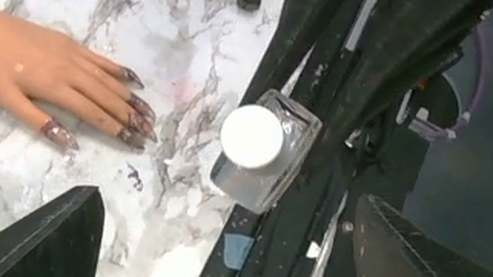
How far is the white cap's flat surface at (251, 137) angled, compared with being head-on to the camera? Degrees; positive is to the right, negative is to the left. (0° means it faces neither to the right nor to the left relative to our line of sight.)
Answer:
-1
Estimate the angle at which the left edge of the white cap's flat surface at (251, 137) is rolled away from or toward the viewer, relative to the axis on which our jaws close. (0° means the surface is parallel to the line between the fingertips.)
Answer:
1° away.
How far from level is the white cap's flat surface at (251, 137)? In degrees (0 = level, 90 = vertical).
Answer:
26°.
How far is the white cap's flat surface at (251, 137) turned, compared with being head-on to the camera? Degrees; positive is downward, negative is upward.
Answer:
-5
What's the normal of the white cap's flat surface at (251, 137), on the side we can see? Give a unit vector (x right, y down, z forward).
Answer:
(-0.03, -0.09, -1.00)
